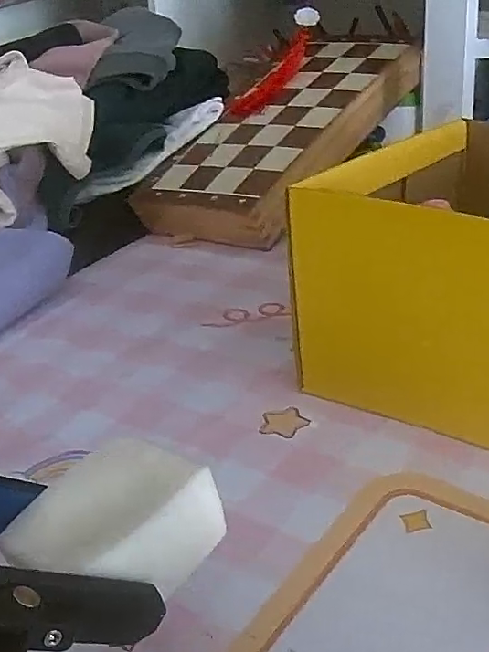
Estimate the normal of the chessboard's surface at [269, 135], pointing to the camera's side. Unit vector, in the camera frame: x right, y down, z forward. [-0.38, -0.61, -0.70]
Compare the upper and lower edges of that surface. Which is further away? The upper edge.
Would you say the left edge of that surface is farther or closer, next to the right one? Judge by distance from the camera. Farther.
